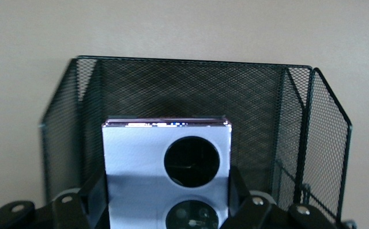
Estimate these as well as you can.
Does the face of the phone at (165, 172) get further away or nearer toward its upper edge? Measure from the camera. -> nearer
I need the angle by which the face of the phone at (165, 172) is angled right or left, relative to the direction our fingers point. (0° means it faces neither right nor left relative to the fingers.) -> 3 degrees left
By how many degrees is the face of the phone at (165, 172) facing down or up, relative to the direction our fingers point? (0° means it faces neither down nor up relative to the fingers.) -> 2 degrees down
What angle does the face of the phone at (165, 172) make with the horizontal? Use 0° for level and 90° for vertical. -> 8 degrees
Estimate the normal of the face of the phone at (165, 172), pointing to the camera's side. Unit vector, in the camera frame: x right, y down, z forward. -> x=-0.05, y=0.26, z=-0.97
